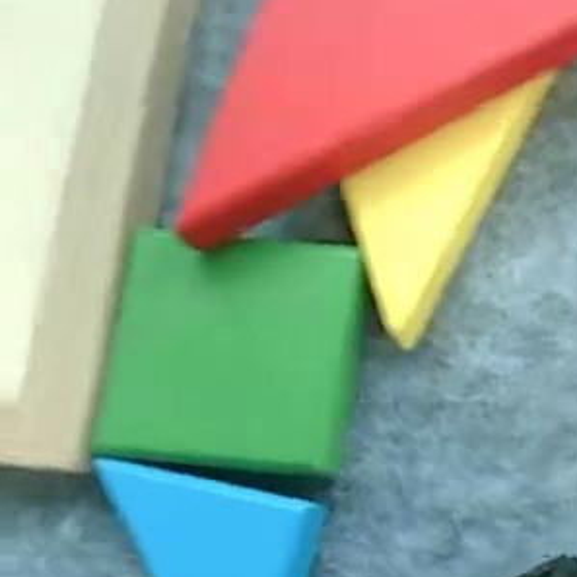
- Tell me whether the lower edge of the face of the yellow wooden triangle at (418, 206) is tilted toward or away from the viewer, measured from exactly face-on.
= toward the viewer
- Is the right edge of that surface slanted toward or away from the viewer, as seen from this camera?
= toward the viewer
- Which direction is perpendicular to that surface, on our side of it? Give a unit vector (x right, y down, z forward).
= x=-0.34, y=-0.27, z=-0.90
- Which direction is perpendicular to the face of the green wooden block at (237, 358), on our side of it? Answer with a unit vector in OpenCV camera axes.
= x=-0.35, y=-0.28, z=-0.89
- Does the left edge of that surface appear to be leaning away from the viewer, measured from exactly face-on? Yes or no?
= yes
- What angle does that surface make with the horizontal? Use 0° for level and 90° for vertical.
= 1°
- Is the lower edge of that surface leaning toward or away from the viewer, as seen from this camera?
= toward the viewer
